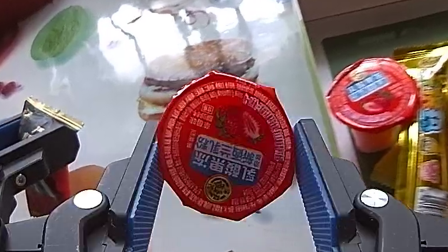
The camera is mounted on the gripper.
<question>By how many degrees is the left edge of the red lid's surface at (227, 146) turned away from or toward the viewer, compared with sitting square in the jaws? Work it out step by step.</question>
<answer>Normal (right, down, forward): (0.13, -0.10, -0.99)
Line between the fingertips: (1.00, 0.00, 0.00)
Result: Toward the viewer by 8 degrees.</answer>
